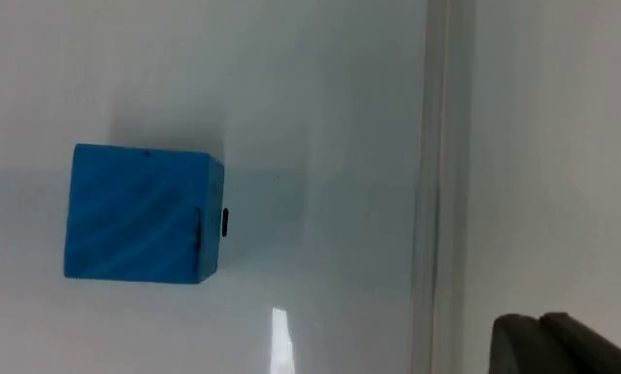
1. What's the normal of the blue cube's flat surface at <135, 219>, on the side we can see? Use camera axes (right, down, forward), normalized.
(0.02, -0.07, -1.00)
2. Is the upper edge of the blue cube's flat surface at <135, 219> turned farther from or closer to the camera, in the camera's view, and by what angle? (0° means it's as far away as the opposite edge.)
Farther from the camera by 1 degree.
